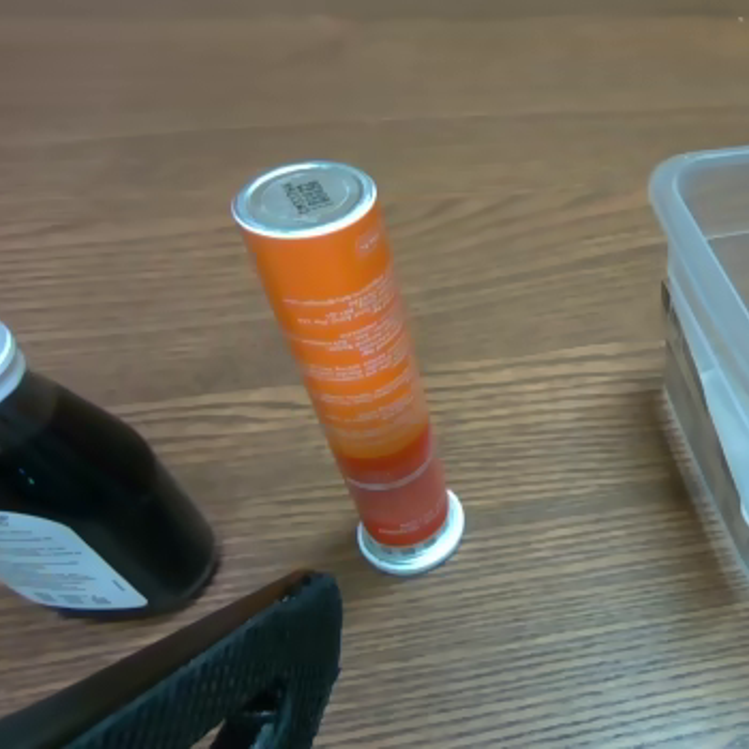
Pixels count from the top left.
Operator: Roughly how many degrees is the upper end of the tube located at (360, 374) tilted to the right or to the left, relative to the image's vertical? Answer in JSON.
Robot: {"direction": "left", "degrees": 19}
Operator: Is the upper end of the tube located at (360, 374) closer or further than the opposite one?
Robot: Closer.
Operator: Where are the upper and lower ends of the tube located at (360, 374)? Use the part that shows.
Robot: (288, 165) and (430, 569)
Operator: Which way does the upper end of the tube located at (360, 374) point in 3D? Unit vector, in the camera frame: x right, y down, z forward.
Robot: (-0.20, -0.66, -0.72)
